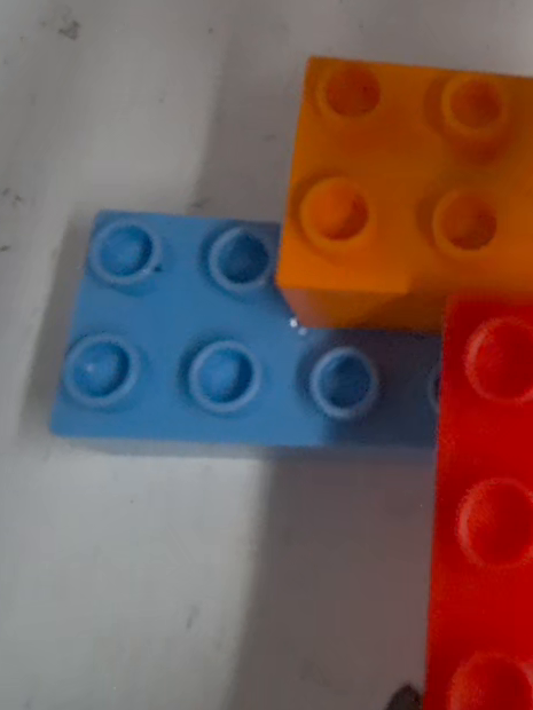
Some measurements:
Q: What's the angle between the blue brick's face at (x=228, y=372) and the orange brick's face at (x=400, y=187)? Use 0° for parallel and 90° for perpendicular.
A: 4°.
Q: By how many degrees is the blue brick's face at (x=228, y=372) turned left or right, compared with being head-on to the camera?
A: 17° left.
